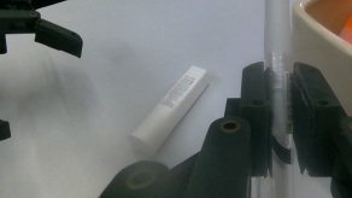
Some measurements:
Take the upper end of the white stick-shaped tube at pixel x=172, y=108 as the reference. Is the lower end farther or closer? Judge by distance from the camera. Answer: Closer
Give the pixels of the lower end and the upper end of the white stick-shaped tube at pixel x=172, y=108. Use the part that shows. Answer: x=136, y=150 and x=205, y=70
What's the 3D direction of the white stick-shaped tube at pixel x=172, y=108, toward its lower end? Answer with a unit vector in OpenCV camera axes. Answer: (-0.58, 0.68, -0.45)
